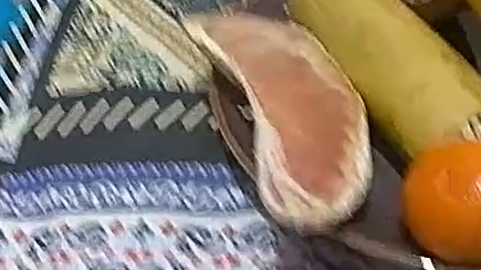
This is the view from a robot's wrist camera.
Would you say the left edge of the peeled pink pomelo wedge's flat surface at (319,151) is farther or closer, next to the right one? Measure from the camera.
closer

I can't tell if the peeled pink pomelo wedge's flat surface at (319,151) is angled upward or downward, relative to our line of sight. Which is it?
upward

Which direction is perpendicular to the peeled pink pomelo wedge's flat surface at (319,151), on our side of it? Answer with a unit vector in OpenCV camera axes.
(0.35, -0.71, -0.61)

